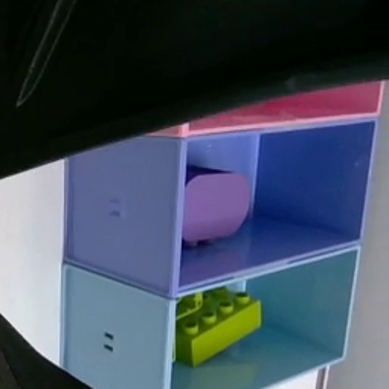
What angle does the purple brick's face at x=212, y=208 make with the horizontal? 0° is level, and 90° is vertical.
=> 2°.
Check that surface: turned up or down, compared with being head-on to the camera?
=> Down.
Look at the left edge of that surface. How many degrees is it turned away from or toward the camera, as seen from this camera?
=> 54° toward.
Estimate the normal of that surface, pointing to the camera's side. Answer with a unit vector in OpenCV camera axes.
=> (0.78, 0.18, -0.60)
